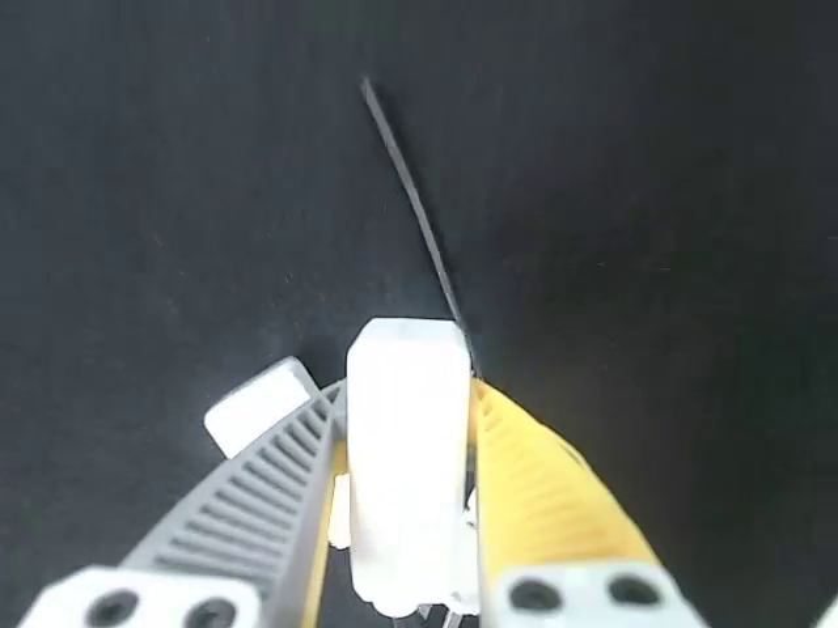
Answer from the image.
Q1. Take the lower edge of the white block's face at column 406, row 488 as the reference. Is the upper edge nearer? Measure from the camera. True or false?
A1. True.

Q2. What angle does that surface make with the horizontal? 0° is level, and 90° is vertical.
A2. 8 deg.

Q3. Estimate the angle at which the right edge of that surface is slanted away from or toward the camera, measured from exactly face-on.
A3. Toward by 3 deg.

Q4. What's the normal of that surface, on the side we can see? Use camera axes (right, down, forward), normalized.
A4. x=-0.02, y=0.30, z=-0.96

